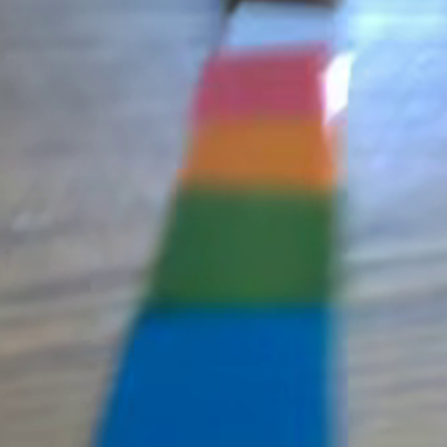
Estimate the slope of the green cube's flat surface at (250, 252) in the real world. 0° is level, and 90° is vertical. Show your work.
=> Normal (right, down, forward): (-0.12, -0.78, -0.61)
Up: (-0.10, 0.58, -0.81)
Result: 87°
